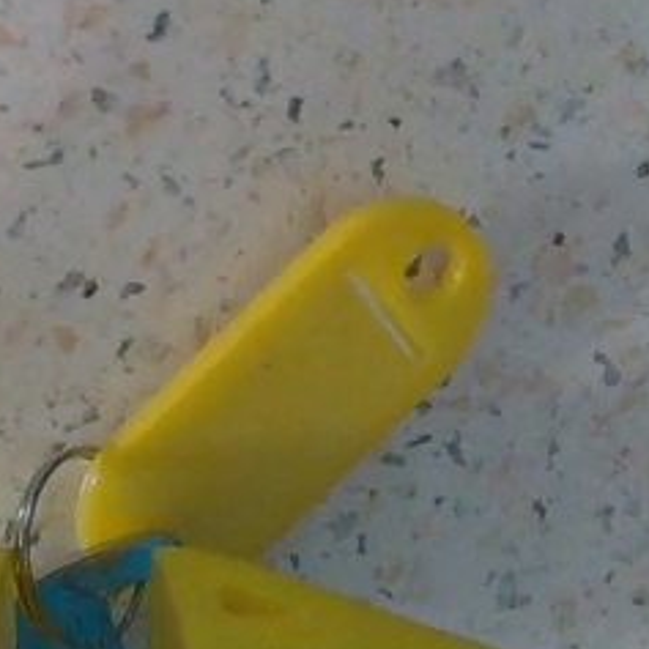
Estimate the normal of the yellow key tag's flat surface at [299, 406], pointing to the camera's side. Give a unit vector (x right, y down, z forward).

(0.47, 0.26, -0.85)

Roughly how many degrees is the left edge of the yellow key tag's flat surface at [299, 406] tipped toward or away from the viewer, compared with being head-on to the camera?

toward by 28°

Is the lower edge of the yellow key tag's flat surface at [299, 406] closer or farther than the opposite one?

farther

